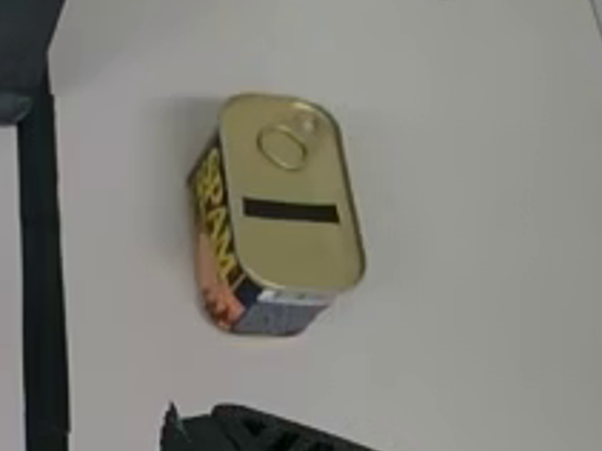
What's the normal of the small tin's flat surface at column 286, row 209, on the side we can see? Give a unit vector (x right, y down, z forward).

(0.36, -0.54, -0.76)

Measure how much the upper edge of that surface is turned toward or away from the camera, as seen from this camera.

36 degrees away.

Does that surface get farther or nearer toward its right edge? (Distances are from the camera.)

Farther.

